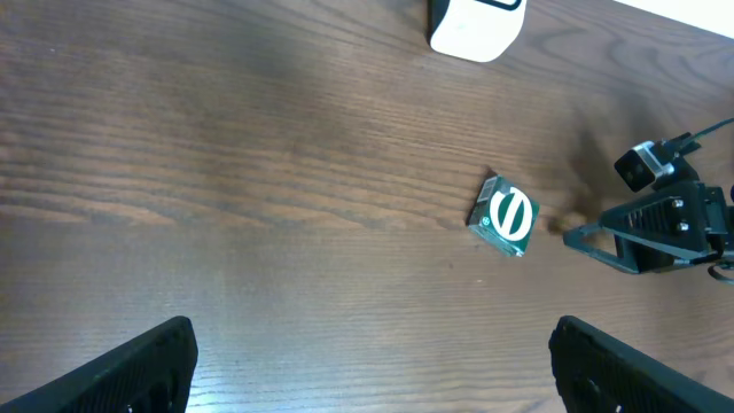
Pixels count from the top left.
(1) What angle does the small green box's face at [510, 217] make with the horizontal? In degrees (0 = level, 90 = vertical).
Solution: 9 deg.
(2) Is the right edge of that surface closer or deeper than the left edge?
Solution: Deeper.
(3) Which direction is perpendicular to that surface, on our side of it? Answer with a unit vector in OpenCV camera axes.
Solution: [0.21, -0.06, -0.98]
